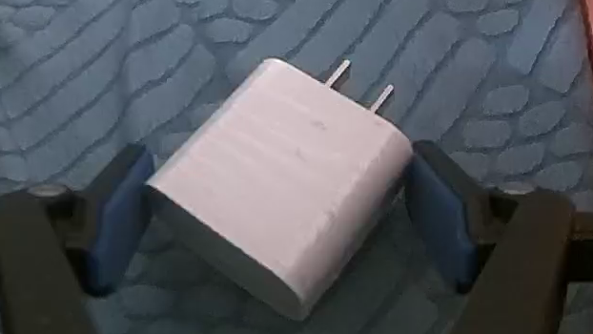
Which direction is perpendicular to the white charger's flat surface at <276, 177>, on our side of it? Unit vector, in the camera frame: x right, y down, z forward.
(0.02, -0.49, -0.87)

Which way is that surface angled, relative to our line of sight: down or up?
up

